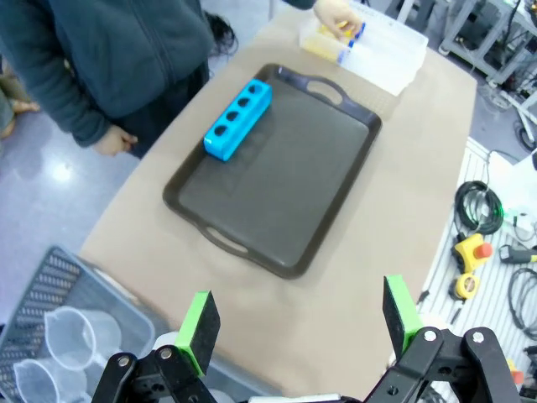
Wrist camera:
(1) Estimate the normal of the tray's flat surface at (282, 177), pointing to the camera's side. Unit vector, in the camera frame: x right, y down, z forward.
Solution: [0.05, -0.33, -0.94]
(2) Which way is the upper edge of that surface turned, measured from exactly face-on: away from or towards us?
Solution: Away
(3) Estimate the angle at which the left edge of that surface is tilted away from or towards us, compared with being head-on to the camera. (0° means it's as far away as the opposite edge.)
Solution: Towards by 6 degrees
